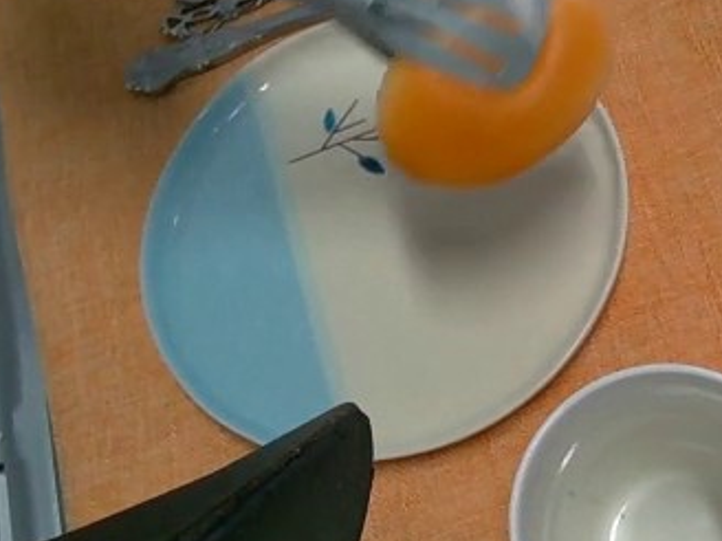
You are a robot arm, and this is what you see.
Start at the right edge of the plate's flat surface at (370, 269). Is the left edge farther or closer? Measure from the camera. Farther
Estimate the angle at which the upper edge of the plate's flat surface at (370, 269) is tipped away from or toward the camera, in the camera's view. 24 deg away from the camera
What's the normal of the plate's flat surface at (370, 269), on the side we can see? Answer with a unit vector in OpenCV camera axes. (-0.36, -0.38, -0.85)
